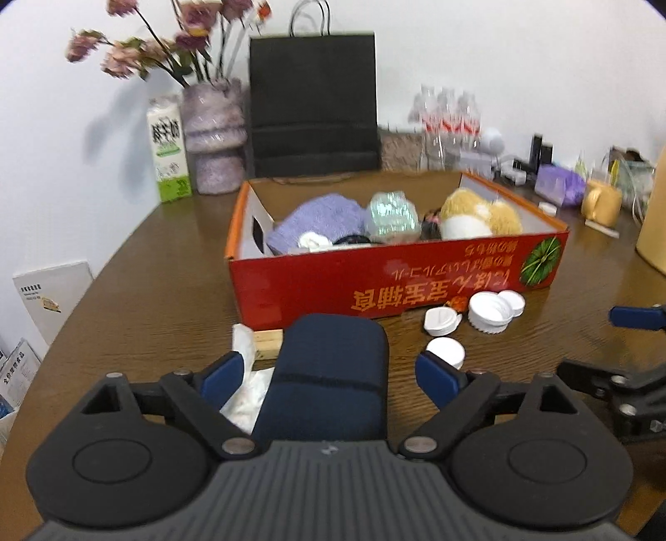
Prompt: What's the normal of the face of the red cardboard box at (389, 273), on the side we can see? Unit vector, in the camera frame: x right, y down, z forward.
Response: (0.20, 0.53, -0.82)

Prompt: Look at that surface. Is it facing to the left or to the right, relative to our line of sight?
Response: right

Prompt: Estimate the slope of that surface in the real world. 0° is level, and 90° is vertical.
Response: 88°

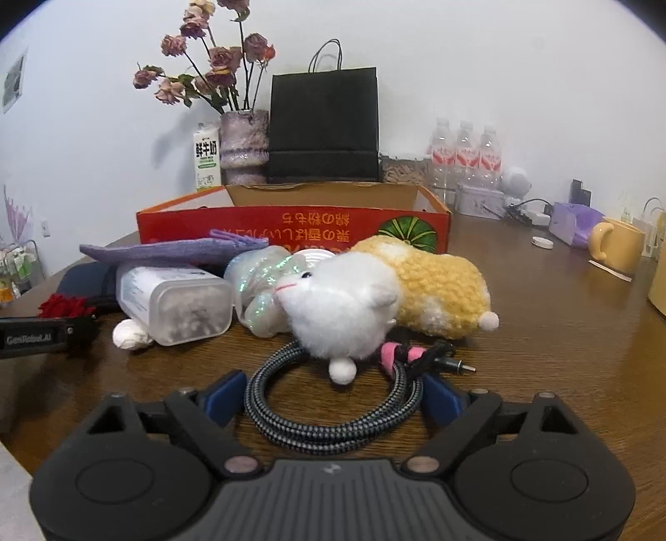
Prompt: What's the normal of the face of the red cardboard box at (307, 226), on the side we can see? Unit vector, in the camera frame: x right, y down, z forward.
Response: (-0.15, 0.39, -0.91)

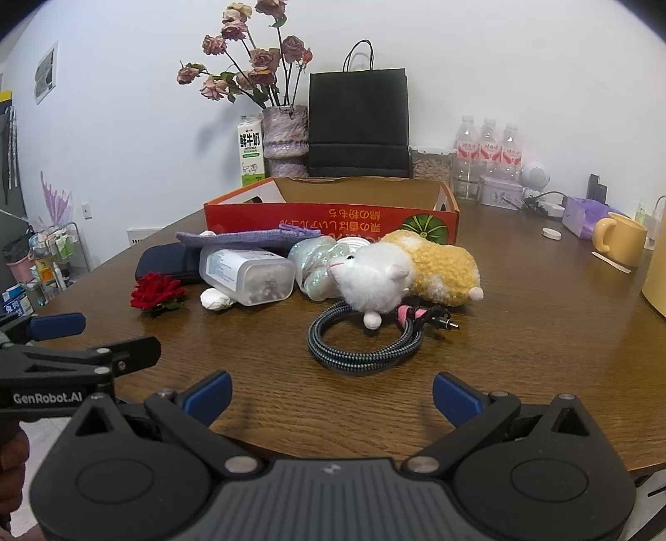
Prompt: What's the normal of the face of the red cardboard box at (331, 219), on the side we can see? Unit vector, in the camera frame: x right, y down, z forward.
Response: (-0.25, 0.44, -0.86)

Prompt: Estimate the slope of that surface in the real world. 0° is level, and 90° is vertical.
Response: 89°

